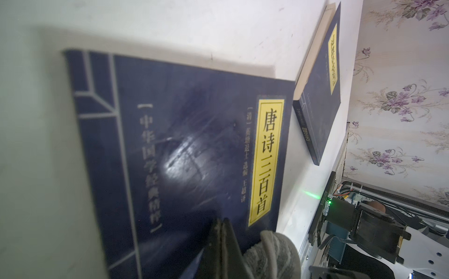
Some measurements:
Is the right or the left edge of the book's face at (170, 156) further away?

Right.

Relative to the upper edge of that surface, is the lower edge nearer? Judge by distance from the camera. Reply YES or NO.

NO

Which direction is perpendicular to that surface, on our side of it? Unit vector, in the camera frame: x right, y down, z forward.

[0.69, 0.24, -0.68]

